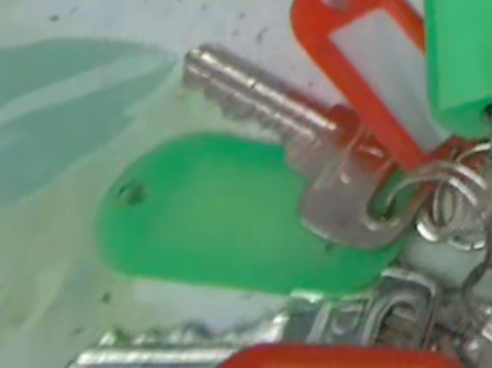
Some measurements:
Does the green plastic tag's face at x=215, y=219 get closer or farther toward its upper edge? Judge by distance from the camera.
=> farther
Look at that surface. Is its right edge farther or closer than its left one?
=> closer
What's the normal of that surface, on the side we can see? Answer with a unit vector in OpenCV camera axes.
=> x=-0.20, y=-0.19, z=-0.96
